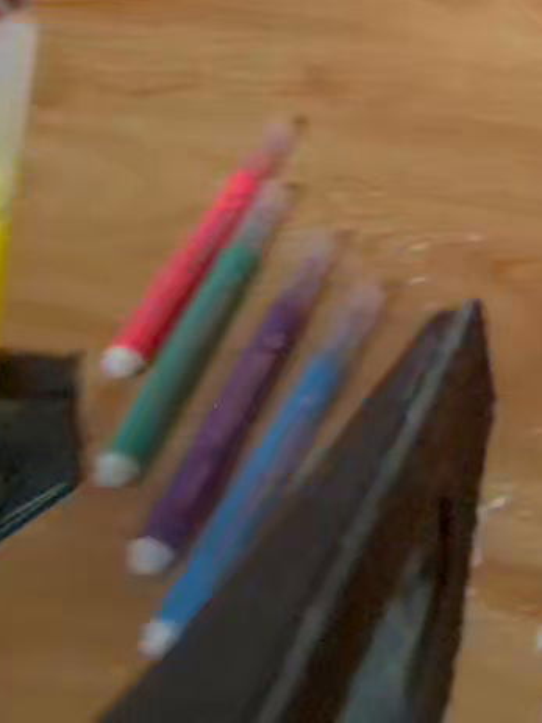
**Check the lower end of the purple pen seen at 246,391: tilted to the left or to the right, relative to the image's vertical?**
left

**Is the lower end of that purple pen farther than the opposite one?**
no

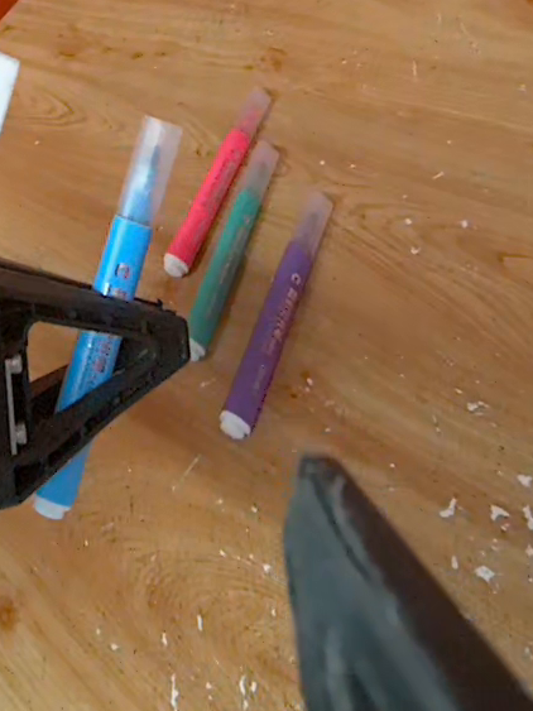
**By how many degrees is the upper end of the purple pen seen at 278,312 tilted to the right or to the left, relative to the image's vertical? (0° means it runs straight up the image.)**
right by 21 deg

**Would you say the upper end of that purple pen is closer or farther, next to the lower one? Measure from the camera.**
farther

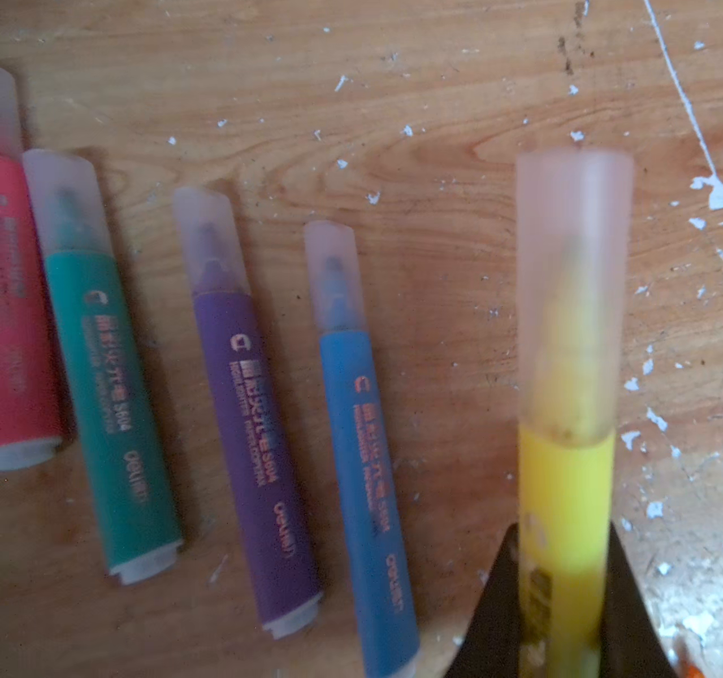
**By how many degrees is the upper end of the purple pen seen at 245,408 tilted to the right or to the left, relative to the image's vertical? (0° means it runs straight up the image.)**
left by 13 deg

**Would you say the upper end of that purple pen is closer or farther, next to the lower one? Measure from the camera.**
farther

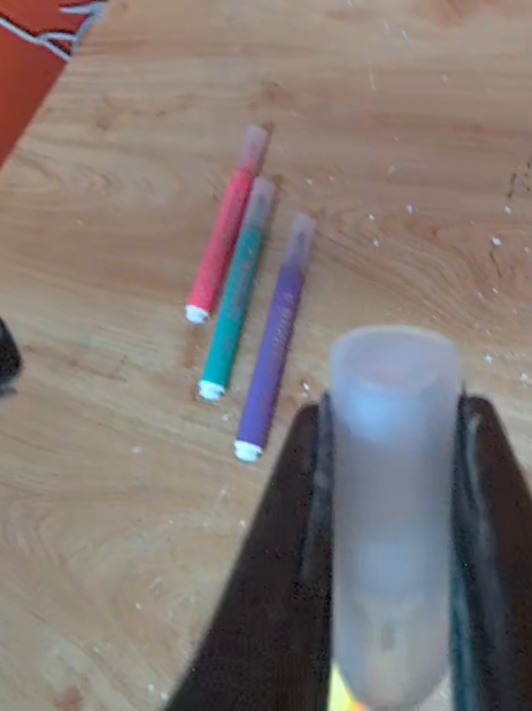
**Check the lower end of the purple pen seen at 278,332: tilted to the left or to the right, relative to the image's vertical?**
left

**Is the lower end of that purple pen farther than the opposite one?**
no

